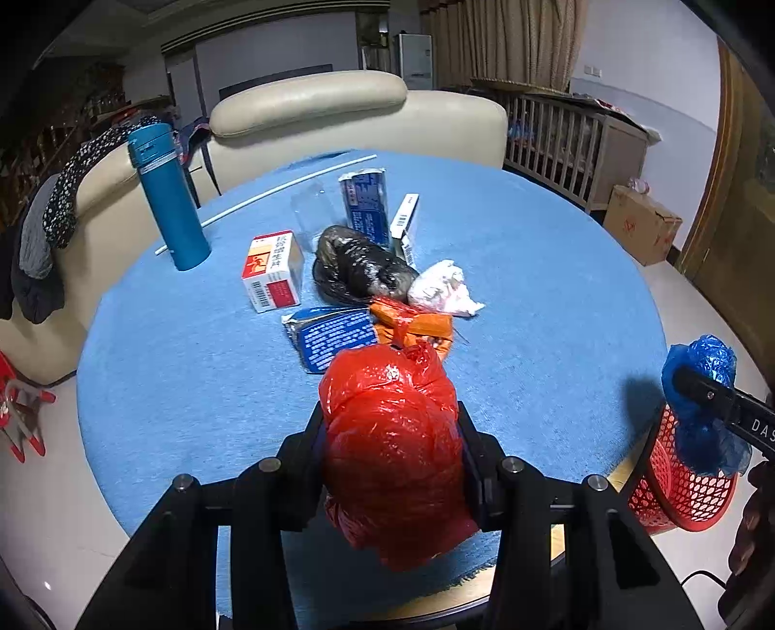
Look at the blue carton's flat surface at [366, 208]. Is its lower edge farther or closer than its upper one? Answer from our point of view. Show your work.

Normal (right, down, forward): x=-0.45, y=0.60, z=-0.66
Result: Farther.

